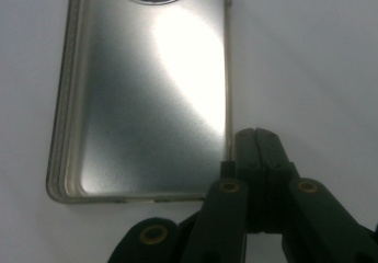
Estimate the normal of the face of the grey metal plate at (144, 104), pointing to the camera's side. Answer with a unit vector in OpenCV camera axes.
[-0.16, -0.17, -0.97]

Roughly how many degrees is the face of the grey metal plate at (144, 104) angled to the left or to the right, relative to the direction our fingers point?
To the right by 1 degree

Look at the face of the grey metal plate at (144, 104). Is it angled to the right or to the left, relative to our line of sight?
To the left

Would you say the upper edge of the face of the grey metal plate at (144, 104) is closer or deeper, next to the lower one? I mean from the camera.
Deeper

